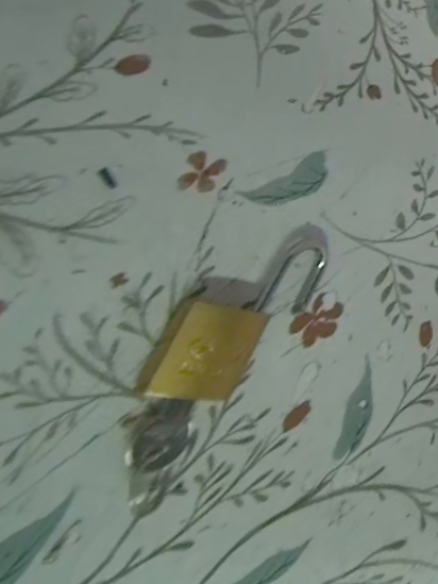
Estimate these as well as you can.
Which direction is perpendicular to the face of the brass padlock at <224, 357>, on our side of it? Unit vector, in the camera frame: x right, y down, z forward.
(0.40, 0.17, -0.90)
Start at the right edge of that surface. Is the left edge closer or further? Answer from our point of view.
Closer.
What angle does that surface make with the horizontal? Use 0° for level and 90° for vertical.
5°.
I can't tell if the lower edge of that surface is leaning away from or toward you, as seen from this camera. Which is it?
Away.
